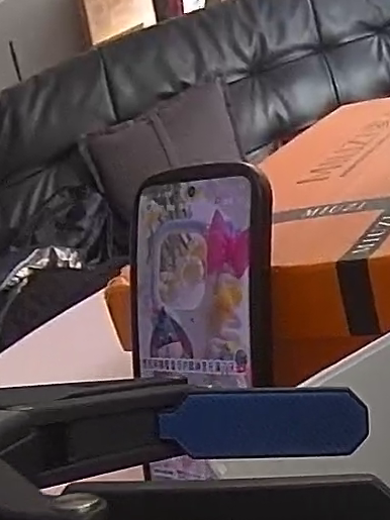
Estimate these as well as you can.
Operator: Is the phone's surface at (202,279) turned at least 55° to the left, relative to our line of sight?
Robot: No.
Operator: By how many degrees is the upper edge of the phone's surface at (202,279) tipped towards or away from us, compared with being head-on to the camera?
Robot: 2° towards.
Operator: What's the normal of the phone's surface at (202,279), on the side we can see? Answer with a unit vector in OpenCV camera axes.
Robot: (-0.66, 0.00, -0.75)
